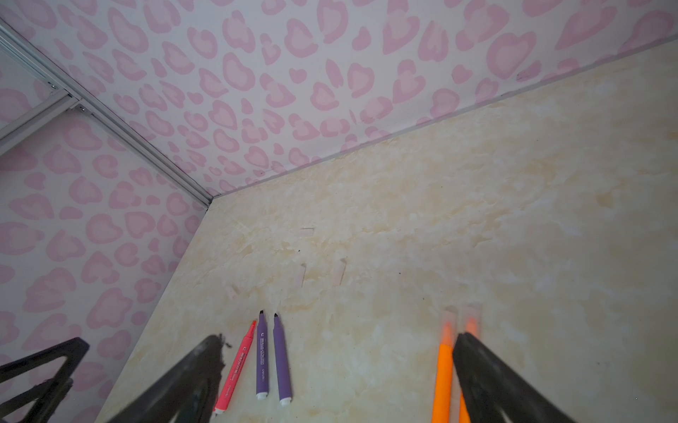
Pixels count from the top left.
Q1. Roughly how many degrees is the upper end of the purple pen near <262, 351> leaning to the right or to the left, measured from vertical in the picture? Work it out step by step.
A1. Ends: upper <262, 310>; lower <262, 399>
Result: 0 degrees.

